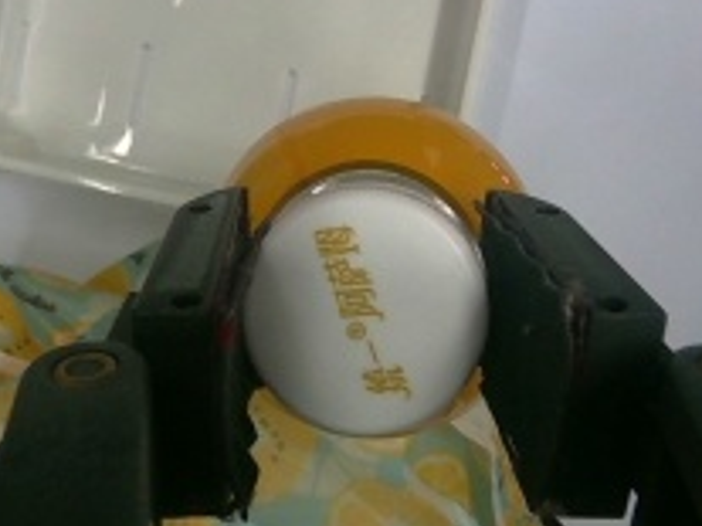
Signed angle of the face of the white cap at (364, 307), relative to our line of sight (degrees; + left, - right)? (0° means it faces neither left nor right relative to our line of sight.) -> -1
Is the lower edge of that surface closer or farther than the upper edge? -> farther
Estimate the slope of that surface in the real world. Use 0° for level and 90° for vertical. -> 4 degrees
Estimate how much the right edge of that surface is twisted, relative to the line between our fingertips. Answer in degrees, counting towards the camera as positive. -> 4
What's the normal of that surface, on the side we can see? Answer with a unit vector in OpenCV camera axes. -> [0.00, 0.22, -0.98]
